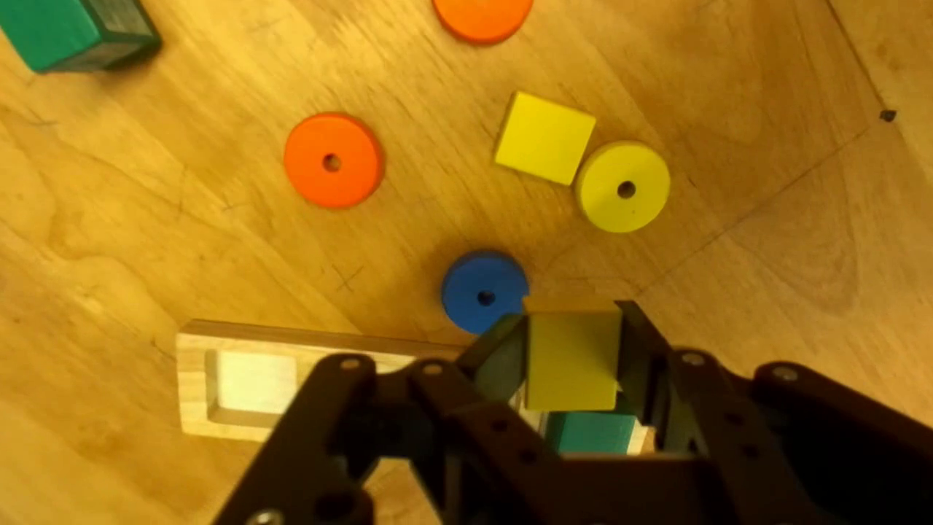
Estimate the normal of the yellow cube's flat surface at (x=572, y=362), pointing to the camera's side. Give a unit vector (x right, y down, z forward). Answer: (-0.11, 0.21, -0.97)
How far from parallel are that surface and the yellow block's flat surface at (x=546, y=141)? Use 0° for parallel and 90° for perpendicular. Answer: 12 degrees
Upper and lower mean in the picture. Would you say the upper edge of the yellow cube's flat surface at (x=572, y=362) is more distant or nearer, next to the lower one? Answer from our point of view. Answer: nearer
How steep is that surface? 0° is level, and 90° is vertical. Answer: 11 degrees
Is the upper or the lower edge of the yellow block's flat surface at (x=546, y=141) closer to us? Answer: the upper edge
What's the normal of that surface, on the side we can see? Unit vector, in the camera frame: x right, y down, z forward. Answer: (0.02, 0.36, -0.93)
